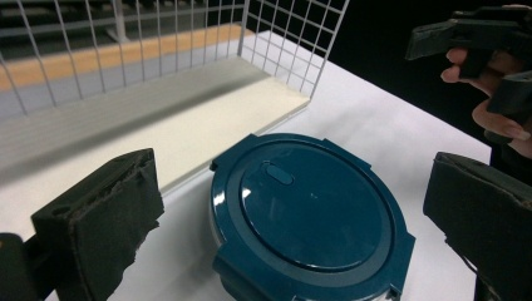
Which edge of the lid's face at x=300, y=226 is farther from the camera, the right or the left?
the right edge

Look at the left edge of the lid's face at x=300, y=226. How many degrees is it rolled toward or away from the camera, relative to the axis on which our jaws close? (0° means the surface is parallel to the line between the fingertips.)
13° toward the camera

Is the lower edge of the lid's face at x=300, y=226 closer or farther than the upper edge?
closer

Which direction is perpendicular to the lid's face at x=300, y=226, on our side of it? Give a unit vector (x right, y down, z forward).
x=0.23, y=-0.71, z=-0.66

